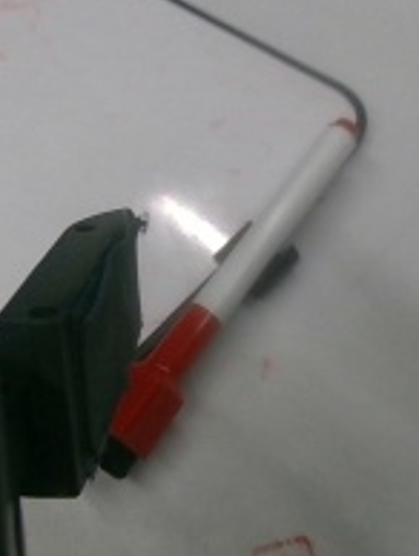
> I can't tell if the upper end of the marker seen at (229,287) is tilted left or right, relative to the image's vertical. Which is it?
right
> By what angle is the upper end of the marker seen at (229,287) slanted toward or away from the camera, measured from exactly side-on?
away from the camera by 26 degrees
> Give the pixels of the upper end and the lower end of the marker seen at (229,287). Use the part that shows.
(353,120) and (97,464)
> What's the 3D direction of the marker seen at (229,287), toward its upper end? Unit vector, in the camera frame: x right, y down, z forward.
x=0.56, y=-0.73, z=0.39
